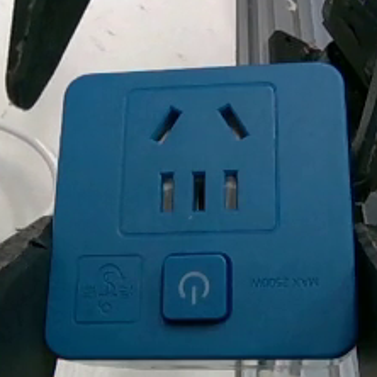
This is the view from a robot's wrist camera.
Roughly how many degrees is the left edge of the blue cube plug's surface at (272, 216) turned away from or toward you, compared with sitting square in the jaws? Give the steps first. Normal (right, down, forward): (-0.17, -0.29, -0.94)
Line between the fingertips: (1.00, 0.00, -0.08)
Result: 6 degrees away
